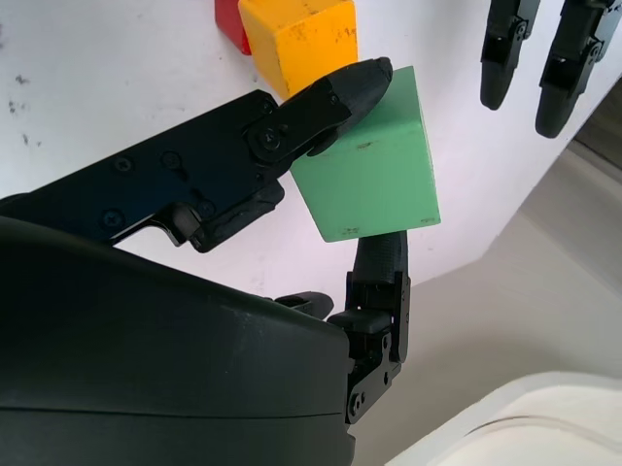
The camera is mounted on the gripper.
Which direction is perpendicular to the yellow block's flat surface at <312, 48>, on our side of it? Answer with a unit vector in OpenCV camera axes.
x=0.47, y=0.70, z=-0.54
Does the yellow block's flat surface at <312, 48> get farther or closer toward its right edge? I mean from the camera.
farther
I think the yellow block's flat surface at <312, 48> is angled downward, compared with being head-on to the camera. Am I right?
yes
